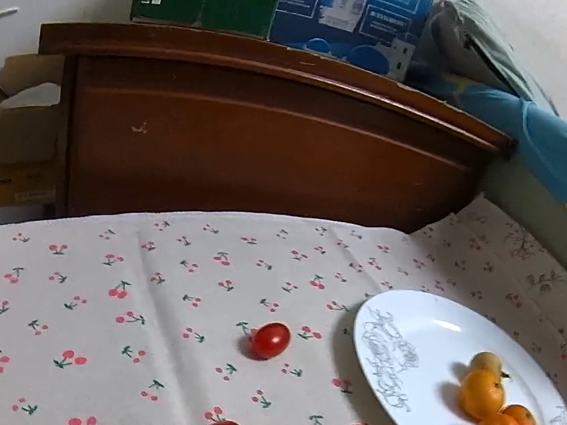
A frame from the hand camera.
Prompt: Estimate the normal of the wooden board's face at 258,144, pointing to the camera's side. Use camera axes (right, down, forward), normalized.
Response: [0.26, 0.47, -0.84]

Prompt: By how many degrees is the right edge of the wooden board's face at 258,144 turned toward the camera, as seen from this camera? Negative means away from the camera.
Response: -13

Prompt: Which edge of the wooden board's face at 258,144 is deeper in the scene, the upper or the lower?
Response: Lower.

